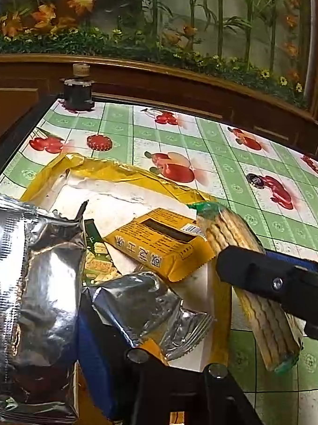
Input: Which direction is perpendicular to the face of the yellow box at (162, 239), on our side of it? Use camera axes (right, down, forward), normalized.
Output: x=-0.04, y=-0.89, z=-0.45
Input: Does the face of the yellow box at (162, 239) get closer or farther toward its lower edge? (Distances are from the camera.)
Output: Closer
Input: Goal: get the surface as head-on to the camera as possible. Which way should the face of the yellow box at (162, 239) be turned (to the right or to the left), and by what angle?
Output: Turn it 2° right
